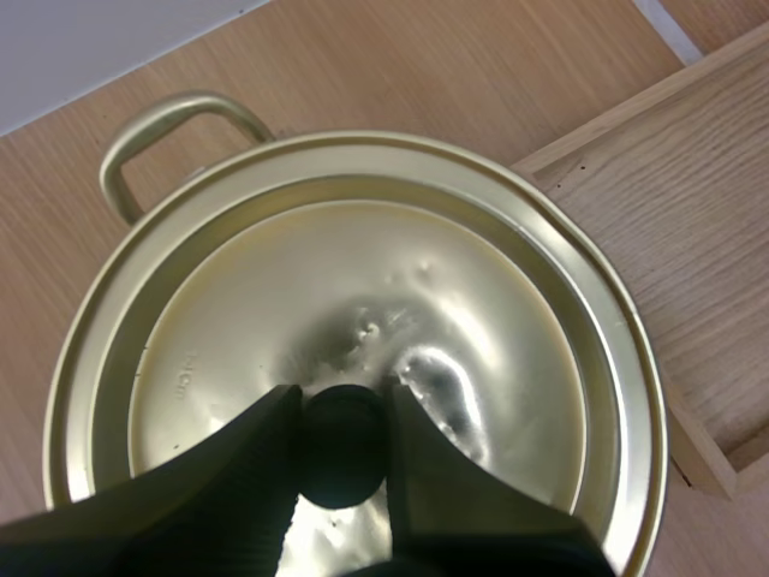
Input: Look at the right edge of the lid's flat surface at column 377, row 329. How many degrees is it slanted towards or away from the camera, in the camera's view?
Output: 3° towards.
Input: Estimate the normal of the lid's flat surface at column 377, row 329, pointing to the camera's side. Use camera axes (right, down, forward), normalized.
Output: (-0.05, -0.05, -1.00)
